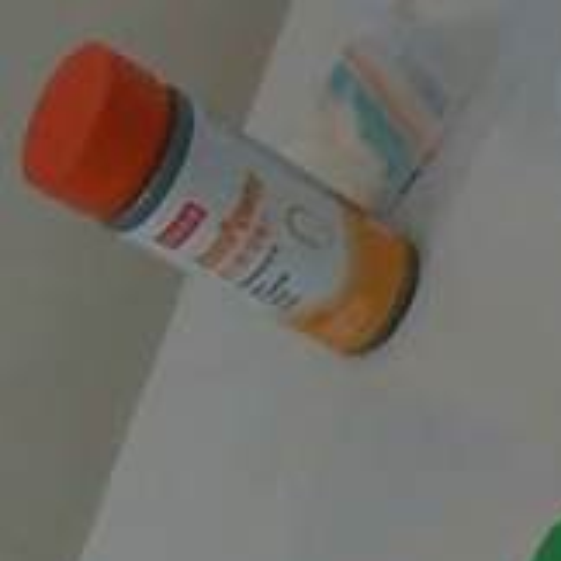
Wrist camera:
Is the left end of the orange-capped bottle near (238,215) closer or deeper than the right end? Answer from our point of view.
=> closer
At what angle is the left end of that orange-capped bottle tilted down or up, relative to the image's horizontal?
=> 31 degrees up
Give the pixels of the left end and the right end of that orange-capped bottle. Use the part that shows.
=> (39,97) and (404,312)
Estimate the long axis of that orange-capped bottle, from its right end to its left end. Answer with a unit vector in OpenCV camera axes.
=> x=-0.82, y=-0.44, z=-0.37
